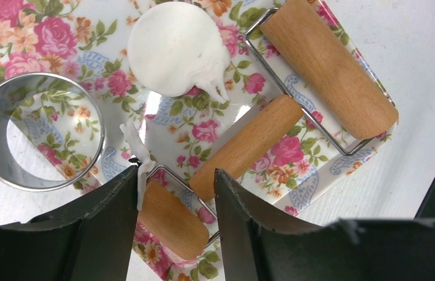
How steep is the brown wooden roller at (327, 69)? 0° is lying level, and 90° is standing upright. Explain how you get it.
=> Ends: upper (275, 10); lower (383, 132)
Axis, lower to upper (right, down, forward): (-0.69, -0.71, -0.17)
Up: (0.14, 0.15, -0.98)
Result: 2°
